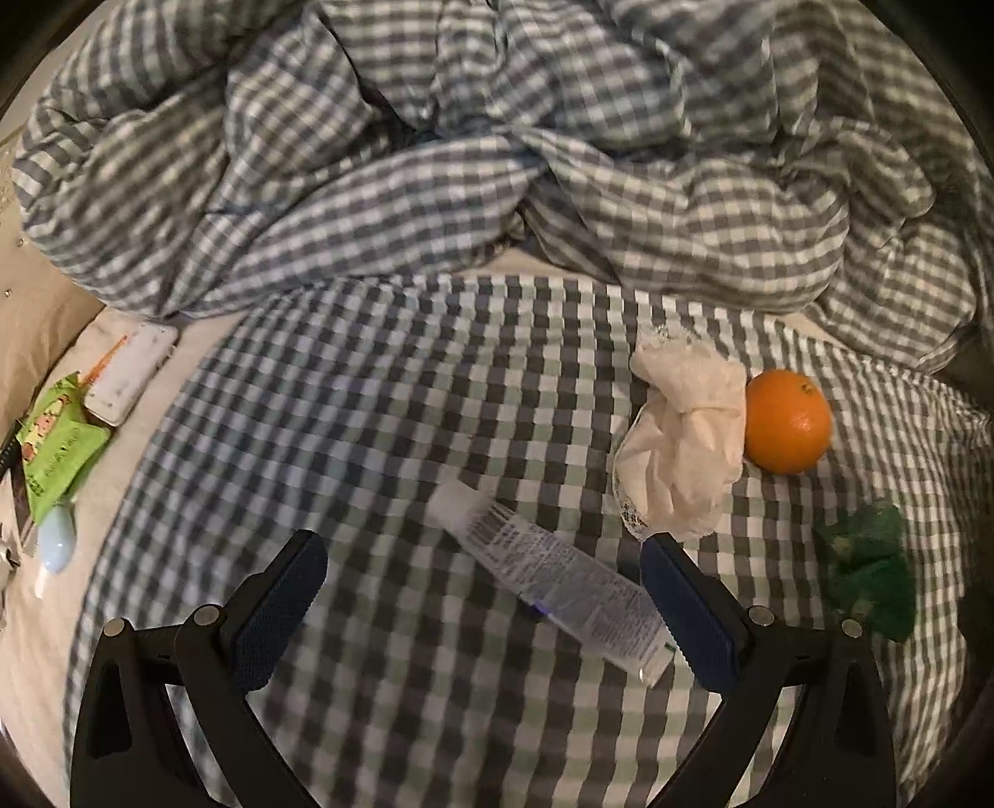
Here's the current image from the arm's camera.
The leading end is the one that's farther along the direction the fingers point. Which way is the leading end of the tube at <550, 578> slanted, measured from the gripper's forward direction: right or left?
left
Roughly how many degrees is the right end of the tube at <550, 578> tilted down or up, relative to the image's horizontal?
36° down
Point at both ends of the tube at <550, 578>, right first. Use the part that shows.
<672, 660> and <431, 487>
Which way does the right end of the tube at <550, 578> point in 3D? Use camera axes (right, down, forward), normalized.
x=0.78, y=0.51, z=-0.36
